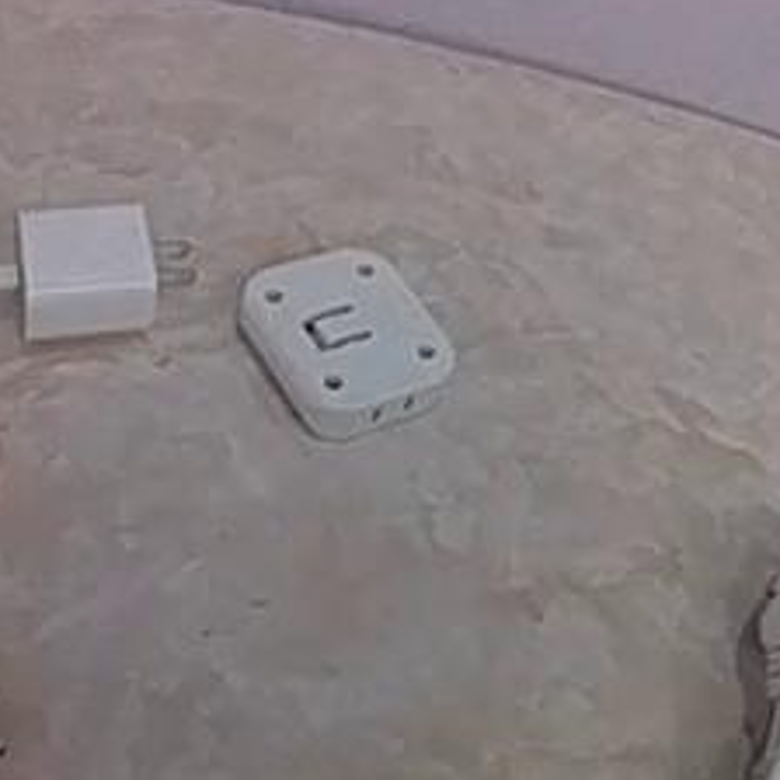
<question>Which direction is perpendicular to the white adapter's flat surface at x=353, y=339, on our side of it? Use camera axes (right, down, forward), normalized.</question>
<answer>[0.23, -0.62, -0.75]</answer>
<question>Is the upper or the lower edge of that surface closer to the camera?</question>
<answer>Lower.</answer>
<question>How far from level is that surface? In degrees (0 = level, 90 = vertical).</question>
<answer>2 deg.</answer>
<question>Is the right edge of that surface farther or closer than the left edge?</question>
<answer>Farther.</answer>
